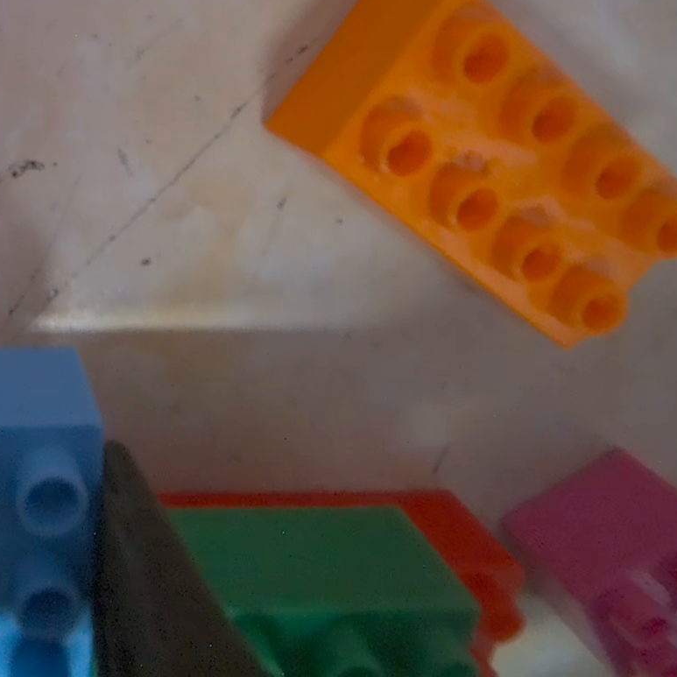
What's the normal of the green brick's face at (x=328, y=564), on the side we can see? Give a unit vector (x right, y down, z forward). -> (0.22, -0.88, -0.42)
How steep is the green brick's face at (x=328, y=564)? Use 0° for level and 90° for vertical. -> 88°
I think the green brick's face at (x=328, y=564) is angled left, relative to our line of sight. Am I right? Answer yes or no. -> no
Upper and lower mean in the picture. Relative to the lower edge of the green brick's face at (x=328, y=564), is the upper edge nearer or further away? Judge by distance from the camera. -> further away
